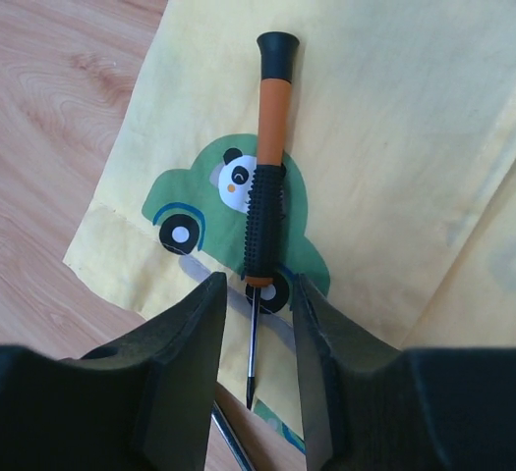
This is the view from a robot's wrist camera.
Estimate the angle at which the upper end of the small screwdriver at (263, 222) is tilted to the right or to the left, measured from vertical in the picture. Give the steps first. Ends: upper (280, 31); lower (247, 408)
Result: To the right by 5°
